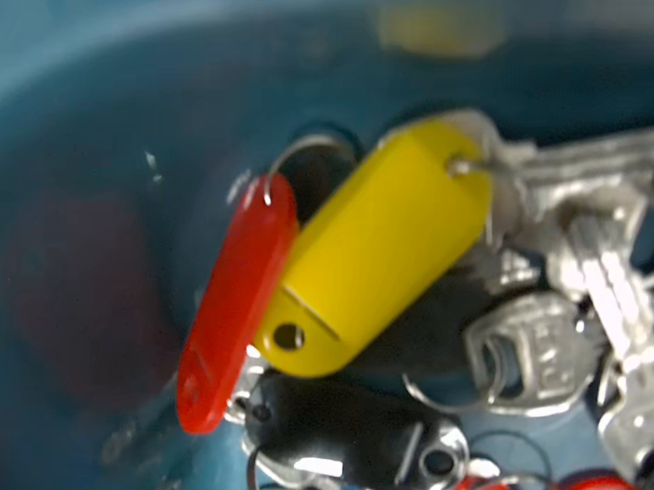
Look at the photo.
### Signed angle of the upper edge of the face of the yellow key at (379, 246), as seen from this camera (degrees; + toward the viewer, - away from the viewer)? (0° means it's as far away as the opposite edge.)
17

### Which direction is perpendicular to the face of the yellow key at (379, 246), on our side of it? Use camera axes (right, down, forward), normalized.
[-0.05, 0.29, -0.95]

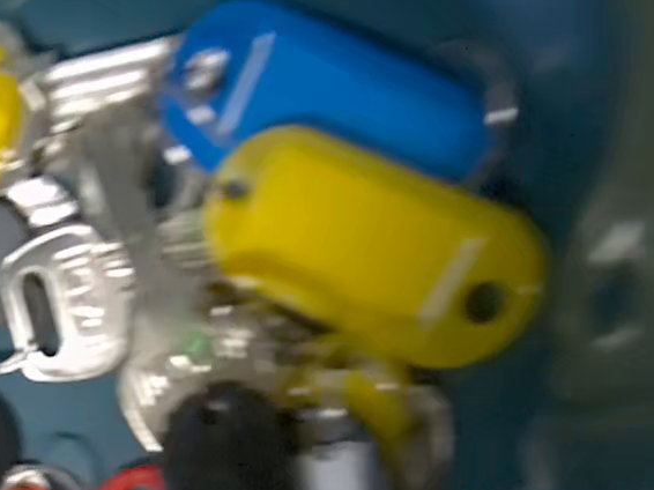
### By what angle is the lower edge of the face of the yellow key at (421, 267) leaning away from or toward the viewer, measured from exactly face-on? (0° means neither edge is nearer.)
10° away

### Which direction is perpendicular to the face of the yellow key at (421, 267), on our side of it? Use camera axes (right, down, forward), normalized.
[-0.02, 0.15, -0.99]

